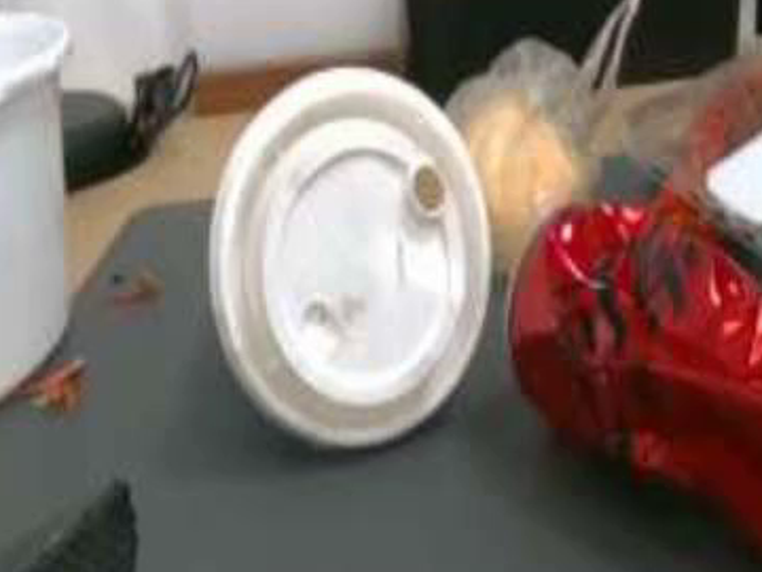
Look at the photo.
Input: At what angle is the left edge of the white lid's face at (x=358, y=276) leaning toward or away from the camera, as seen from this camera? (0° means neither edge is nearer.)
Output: Toward by 10 degrees
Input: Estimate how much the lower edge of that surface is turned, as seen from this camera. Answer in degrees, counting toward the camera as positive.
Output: 0
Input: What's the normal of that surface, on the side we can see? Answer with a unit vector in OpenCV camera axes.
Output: [0.19, 0.01, -0.98]
